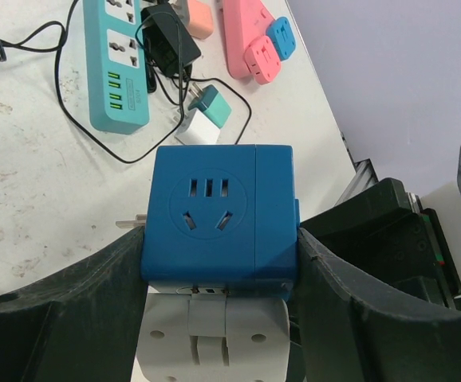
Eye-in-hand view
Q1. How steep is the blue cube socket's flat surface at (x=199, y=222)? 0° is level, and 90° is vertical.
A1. 50 degrees.

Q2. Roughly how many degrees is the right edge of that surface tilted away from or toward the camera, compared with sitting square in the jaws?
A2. Toward by 2 degrees.

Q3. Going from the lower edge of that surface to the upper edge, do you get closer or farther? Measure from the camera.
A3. Farther.

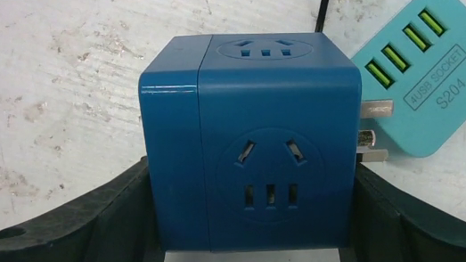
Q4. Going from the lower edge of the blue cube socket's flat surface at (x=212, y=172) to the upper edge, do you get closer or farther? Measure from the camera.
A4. Closer.

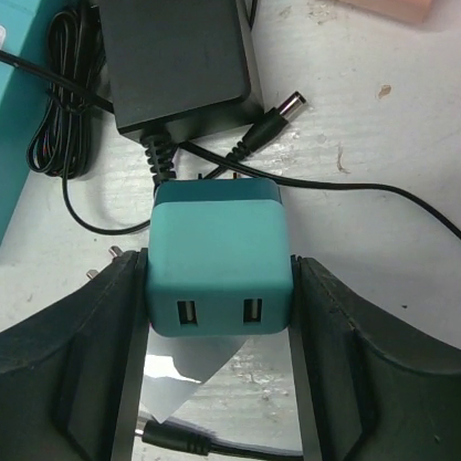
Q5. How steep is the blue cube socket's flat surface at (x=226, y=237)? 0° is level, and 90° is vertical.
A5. 48 degrees.

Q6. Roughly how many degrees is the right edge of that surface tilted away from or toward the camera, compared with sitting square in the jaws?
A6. Toward by 2 degrees.

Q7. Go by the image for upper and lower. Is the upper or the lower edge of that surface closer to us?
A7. Lower.

